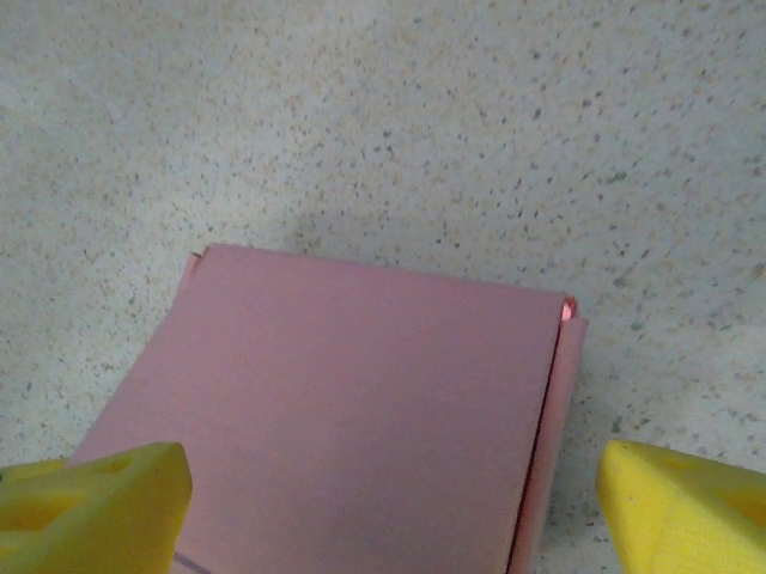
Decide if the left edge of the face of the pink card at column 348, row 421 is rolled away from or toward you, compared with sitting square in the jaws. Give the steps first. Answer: Normal (right, down, forward): x=-0.31, y=-0.44, z=-0.84
Line between the fingertips: x=1.00, y=-0.01, z=-0.01
Result: away
